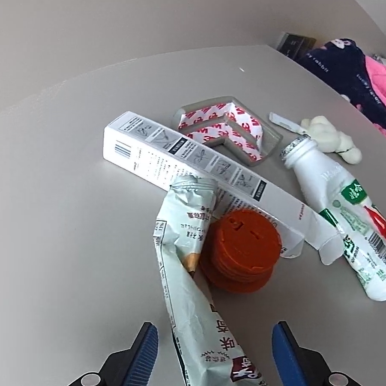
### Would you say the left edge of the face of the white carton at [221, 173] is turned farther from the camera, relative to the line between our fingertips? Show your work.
Normal (right, down, forward): x=0.26, y=-0.60, z=-0.76
Line between the fingertips: x=1.00, y=0.00, z=-0.07
Result: no

